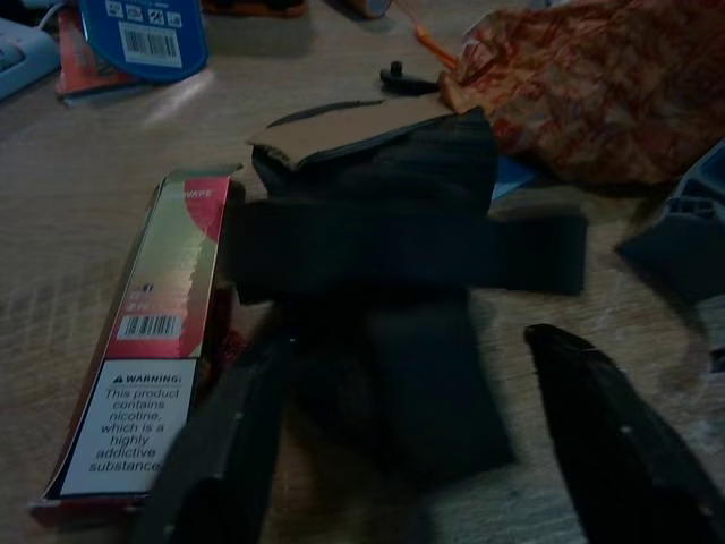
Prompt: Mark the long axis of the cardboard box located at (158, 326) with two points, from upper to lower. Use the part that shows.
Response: (208, 155) and (99, 528)

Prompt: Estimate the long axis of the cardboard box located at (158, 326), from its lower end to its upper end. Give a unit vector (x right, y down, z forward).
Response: (-0.04, -0.76, 0.65)

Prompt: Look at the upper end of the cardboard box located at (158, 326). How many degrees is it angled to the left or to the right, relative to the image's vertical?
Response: 16° right

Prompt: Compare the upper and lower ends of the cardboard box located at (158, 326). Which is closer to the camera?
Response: lower

